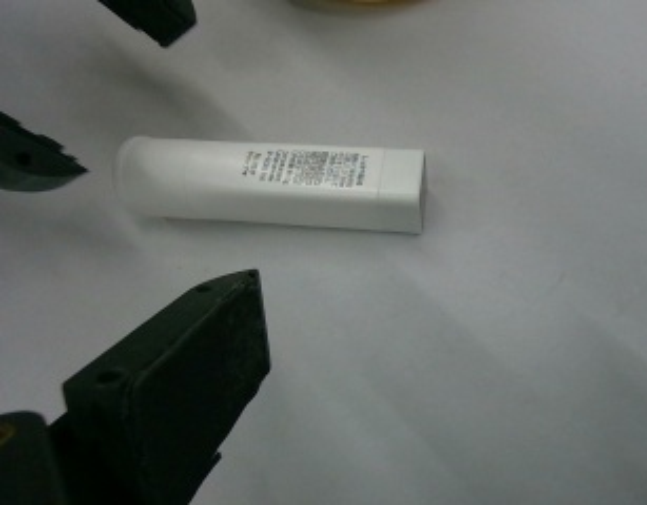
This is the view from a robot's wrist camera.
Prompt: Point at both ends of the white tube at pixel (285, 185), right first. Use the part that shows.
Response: (424, 192) and (114, 176)

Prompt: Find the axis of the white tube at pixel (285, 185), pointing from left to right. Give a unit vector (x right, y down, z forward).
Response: x=0.94, y=0.06, z=-0.33

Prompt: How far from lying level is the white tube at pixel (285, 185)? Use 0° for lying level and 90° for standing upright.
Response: 1°

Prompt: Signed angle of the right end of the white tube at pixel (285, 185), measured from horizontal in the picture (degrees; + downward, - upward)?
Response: 3

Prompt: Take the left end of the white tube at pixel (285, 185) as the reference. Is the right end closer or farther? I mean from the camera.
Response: closer

